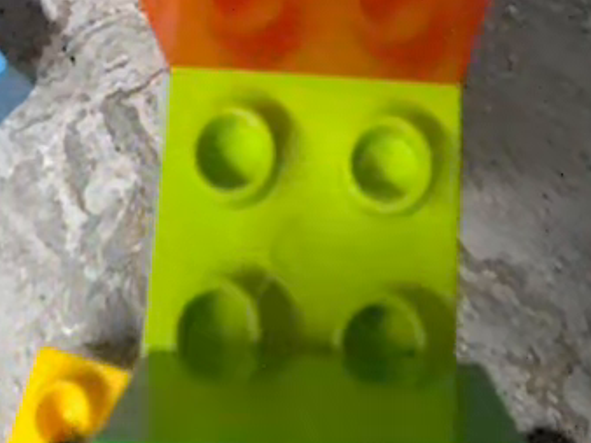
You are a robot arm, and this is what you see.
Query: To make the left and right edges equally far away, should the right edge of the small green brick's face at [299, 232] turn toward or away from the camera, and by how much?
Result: turn it 3° away from the camera
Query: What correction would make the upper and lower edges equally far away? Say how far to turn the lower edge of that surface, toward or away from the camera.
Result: 0°
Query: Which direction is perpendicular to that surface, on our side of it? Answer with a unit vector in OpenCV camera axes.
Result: x=-0.05, y=-0.01, z=-1.00
